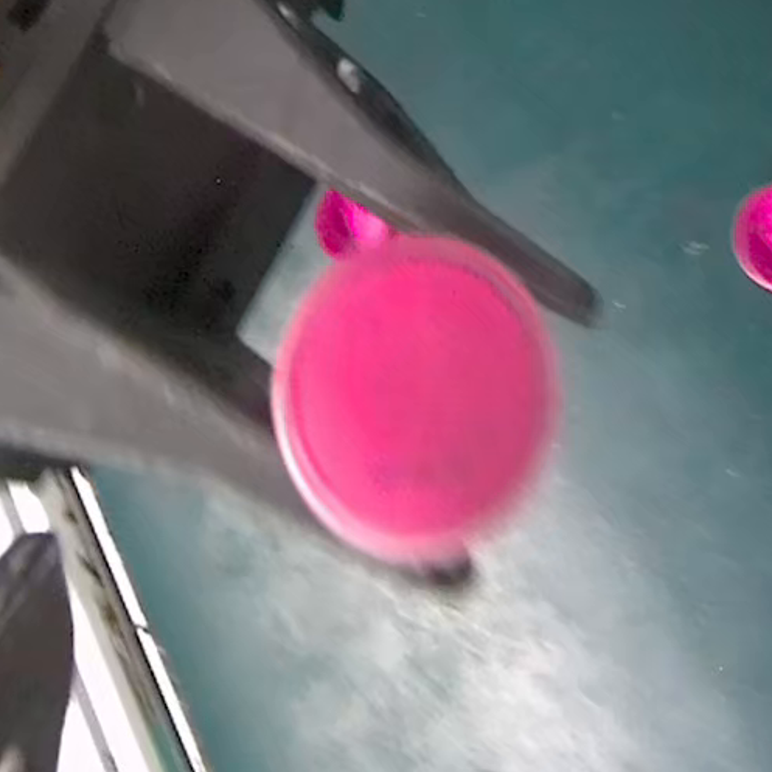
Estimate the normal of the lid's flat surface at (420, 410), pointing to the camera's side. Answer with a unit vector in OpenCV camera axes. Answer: x=-0.02, y=-0.02, z=-1.00
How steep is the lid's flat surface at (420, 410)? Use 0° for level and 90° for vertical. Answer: 22 degrees
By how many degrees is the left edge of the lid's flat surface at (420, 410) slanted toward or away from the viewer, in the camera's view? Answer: 0 degrees
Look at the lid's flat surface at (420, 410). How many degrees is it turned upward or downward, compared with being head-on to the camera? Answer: 0 degrees
